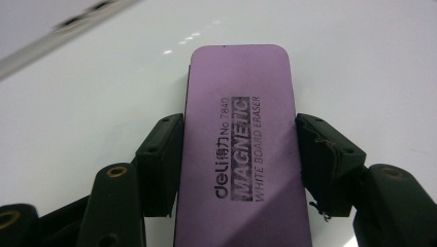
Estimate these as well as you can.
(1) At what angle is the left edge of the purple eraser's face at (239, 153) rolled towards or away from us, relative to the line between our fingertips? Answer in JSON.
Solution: {"direction": "away", "degrees": 2}
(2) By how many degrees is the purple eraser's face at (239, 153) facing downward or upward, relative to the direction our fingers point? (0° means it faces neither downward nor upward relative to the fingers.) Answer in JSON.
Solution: {"direction": "up", "degrees": 39}
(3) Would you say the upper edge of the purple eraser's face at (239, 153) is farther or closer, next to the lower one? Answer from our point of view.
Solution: Farther.
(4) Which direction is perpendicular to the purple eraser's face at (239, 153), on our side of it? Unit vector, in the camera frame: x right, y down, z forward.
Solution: (-0.04, -0.37, -0.93)
